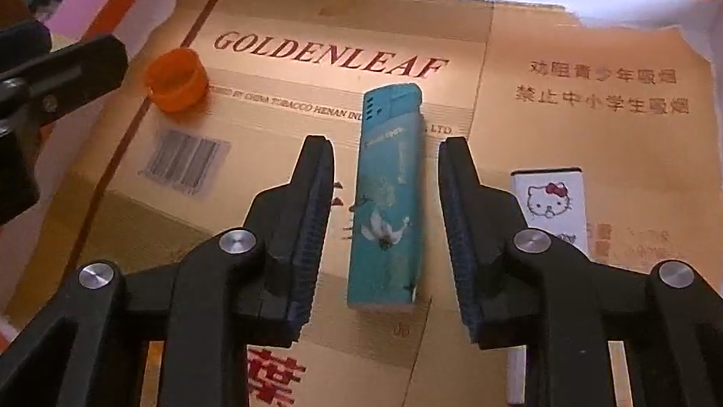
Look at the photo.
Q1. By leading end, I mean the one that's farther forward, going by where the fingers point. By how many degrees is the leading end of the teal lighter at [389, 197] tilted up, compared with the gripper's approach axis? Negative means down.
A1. 36

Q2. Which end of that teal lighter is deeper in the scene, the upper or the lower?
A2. upper

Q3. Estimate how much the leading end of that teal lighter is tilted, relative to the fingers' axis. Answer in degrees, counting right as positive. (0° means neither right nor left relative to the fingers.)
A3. 2

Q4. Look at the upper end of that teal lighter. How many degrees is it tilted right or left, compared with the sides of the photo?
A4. right by 1 degree

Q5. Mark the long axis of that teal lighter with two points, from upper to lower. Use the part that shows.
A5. [392, 82] and [386, 310]

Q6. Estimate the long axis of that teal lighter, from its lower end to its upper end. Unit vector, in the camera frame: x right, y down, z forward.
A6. (0.05, -0.95, 0.30)

